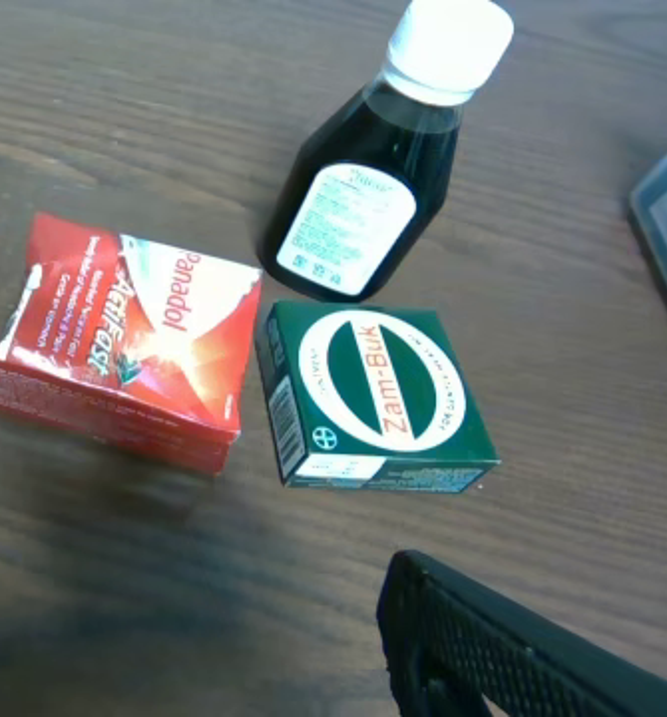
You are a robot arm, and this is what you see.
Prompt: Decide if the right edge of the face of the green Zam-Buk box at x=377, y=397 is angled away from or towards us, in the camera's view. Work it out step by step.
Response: Normal (right, down, forward): [0.36, -0.54, -0.76]
Result: Away from us

